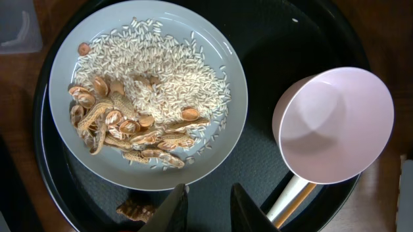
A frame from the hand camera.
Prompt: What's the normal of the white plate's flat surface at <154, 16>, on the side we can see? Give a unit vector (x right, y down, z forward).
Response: [0.13, 0.25, -0.96]

